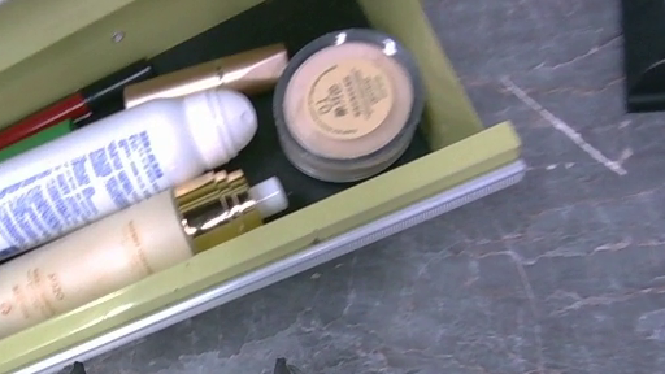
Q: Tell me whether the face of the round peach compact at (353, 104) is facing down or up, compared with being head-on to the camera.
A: Up.
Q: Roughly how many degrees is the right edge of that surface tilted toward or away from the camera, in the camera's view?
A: 3° away.
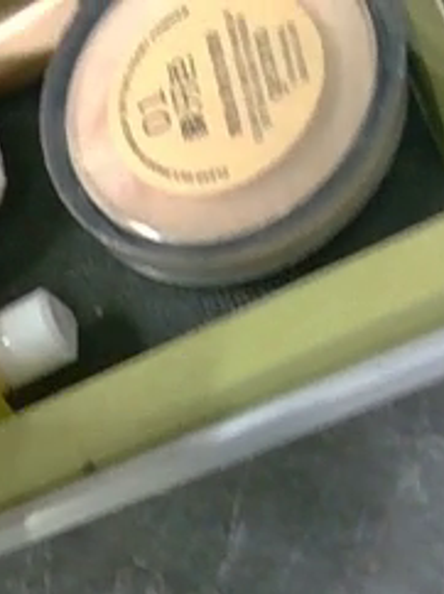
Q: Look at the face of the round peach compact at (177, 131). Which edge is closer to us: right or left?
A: Right.
